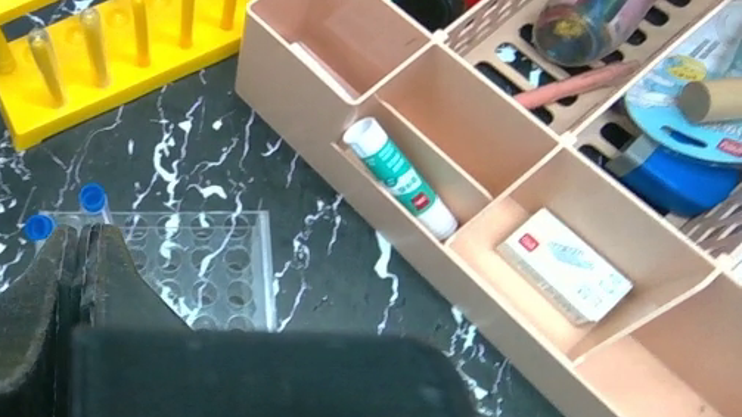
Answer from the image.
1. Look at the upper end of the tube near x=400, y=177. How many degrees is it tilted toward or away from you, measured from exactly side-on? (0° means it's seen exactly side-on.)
29 degrees toward
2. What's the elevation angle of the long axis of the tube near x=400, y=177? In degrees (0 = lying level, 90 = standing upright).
31 degrees
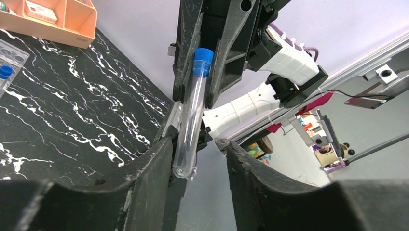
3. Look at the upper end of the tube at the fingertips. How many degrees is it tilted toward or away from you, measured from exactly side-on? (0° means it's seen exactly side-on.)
6 degrees away
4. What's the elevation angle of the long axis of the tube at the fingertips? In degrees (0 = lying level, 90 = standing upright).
38 degrees
